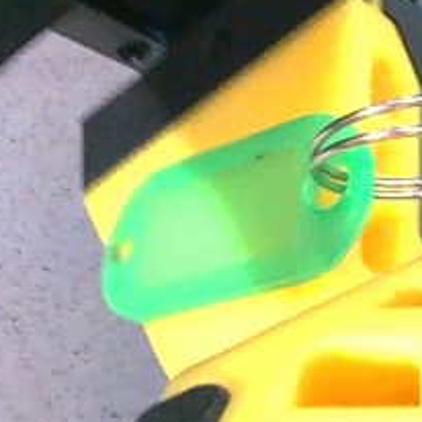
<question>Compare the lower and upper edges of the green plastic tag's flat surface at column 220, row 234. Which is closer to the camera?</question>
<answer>lower</answer>
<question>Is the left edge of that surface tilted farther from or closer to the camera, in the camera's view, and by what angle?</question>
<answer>47° farther</answer>
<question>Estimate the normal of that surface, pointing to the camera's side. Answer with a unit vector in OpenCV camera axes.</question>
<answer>[-0.71, -0.29, -0.63]</answer>
